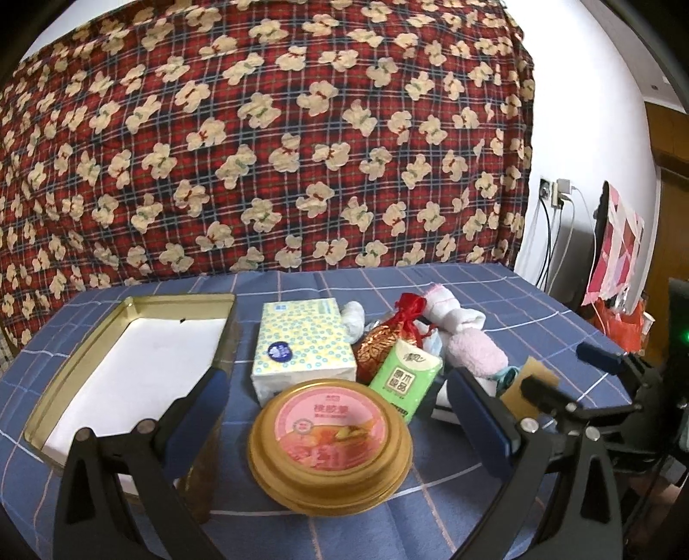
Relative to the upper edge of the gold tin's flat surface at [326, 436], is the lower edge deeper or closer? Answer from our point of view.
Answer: closer
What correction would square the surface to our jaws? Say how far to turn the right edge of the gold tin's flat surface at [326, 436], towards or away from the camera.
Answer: turn it 2° towards the camera
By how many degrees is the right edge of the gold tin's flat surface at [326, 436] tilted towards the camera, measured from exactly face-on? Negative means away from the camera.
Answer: -1
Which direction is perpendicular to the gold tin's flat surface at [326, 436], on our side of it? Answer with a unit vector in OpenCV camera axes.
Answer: x=0.05, y=-0.93, z=-0.37
